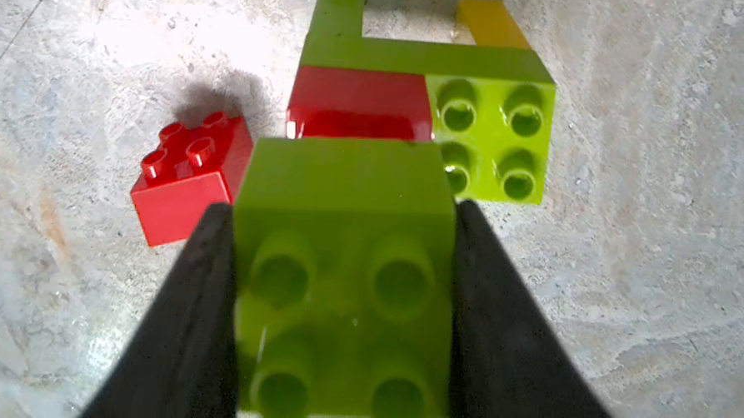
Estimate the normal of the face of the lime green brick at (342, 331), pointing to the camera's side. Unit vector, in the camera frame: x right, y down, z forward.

x=0.04, y=0.34, z=-0.94

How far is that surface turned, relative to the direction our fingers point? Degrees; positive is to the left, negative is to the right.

1

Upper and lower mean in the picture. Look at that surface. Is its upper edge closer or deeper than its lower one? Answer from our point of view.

closer

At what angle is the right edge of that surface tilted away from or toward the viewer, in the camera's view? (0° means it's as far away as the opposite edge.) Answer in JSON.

{"direction": "none", "degrees": 0}

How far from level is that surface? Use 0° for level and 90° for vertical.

18°

